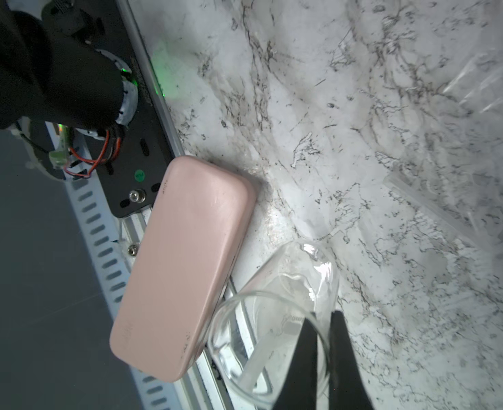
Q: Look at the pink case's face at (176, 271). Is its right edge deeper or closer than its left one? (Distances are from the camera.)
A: closer
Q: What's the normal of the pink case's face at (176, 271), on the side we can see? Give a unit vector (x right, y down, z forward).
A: x=-0.34, y=0.06, z=-0.94
